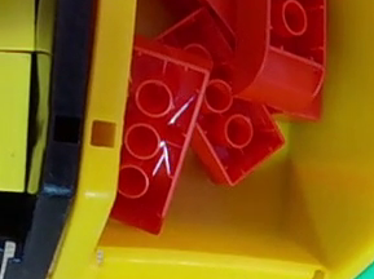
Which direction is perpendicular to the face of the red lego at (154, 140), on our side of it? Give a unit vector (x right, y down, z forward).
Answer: [-0.09, 0.27, -0.96]
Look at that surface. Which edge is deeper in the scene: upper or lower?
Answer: Lower.
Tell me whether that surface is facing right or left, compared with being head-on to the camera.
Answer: Left.
